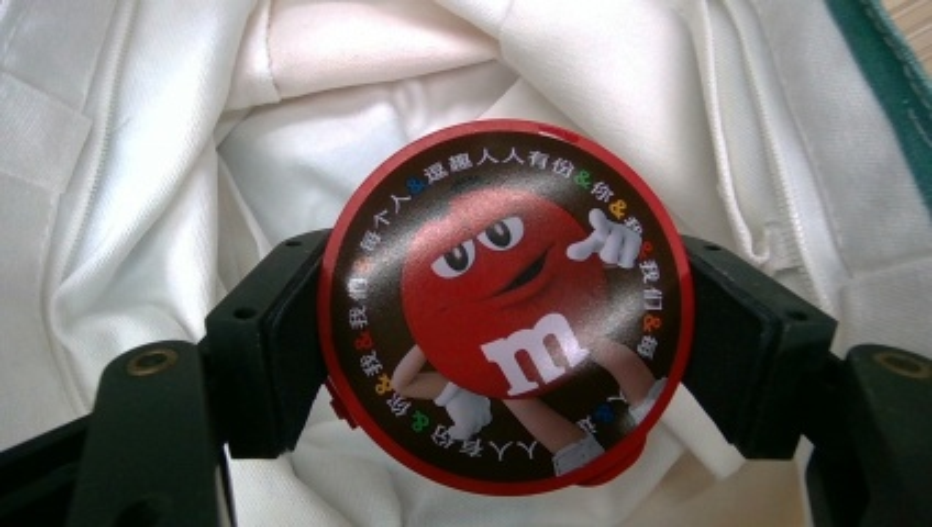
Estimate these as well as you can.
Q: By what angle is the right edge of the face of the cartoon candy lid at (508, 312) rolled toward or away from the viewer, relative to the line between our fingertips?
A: 0 degrees
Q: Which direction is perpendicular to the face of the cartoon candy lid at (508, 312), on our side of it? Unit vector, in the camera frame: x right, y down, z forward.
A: x=-0.01, y=-0.08, z=-1.00
